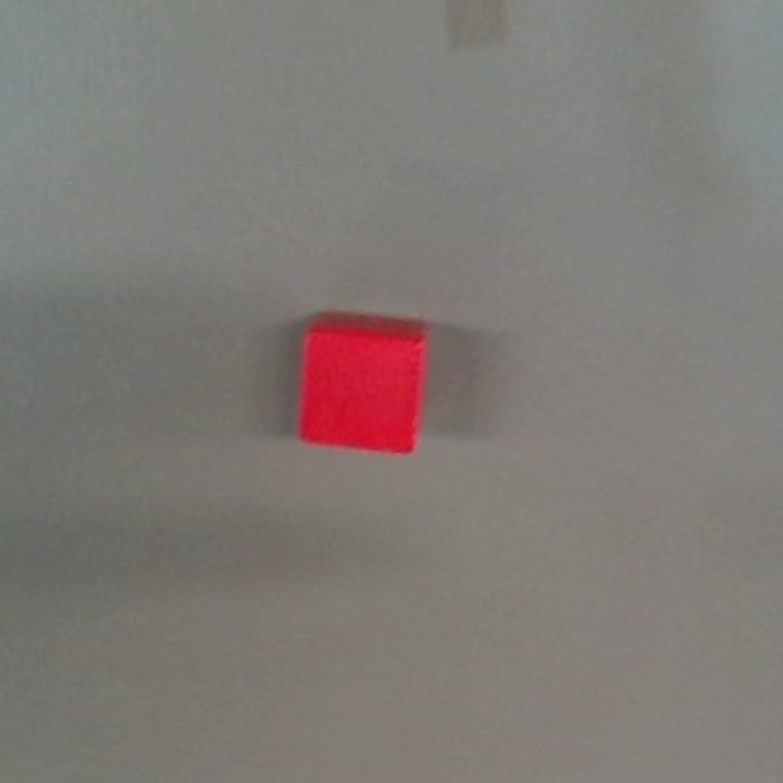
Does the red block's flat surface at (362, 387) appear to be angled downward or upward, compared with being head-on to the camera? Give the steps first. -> Normal (right, down, forward): (-0.05, 0.16, -0.99)
Result: down
